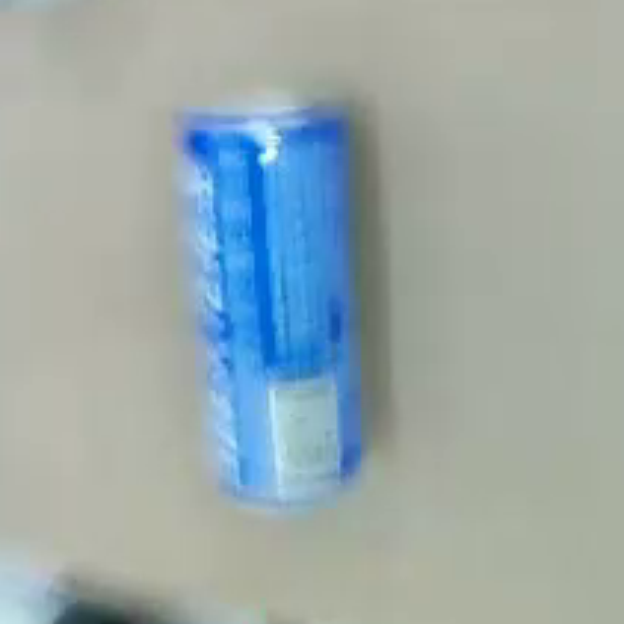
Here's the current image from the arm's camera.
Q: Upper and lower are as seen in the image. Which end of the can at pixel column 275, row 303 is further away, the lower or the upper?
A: lower
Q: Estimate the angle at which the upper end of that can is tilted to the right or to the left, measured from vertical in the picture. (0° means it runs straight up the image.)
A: left by 5°
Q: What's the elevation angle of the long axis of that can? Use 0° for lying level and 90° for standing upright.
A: 0°
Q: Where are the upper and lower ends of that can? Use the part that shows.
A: column 261, row 102 and column 295, row 504
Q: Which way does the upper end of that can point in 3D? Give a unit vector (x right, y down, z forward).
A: (-0.08, -0.96, -0.27)
